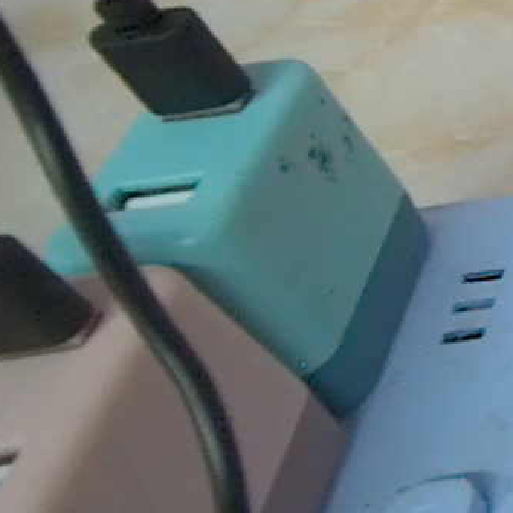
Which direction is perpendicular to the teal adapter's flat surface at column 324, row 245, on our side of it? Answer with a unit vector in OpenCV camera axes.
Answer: [0.80, -0.09, -0.60]
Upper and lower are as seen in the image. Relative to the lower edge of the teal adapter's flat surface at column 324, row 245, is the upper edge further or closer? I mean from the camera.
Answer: Further.
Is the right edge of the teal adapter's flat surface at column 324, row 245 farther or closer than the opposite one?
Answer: Farther.
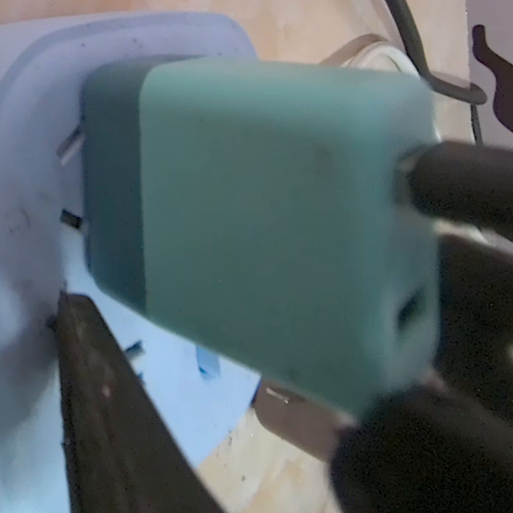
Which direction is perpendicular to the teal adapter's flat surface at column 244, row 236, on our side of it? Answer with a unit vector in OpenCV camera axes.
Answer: [-0.43, 0.31, -0.85]
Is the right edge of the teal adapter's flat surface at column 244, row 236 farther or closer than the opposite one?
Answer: Closer.
